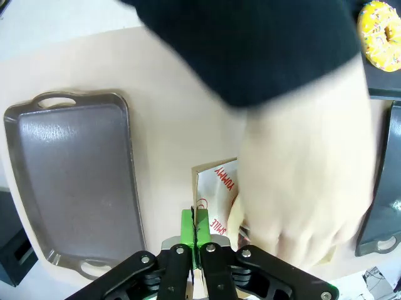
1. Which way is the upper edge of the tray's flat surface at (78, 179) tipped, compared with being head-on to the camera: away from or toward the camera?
toward
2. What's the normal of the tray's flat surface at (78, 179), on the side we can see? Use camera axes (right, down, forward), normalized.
(0.00, 0.28, -0.96)
